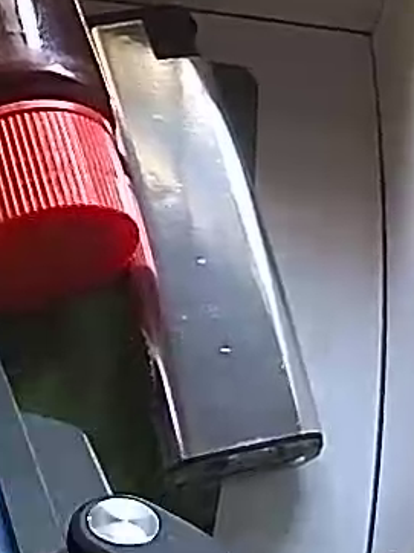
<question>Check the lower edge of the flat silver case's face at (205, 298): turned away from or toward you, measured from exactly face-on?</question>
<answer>toward</answer>
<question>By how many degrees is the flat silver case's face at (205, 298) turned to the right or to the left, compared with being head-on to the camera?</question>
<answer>right by 11 degrees</answer>
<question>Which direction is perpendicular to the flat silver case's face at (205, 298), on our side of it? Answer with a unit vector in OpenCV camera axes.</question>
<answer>(0.17, -0.46, -0.87)</answer>
